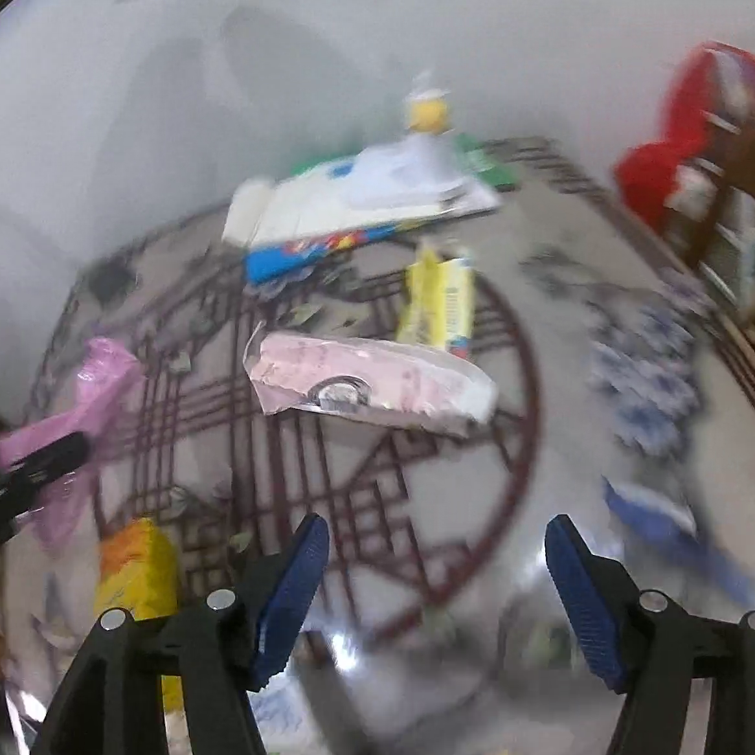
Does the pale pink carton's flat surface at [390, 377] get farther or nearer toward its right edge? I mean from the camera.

Nearer.

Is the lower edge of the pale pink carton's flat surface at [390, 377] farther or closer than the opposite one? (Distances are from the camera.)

Closer.

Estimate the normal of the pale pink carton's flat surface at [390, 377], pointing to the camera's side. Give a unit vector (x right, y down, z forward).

(-0.25, -0.47, -0.85)

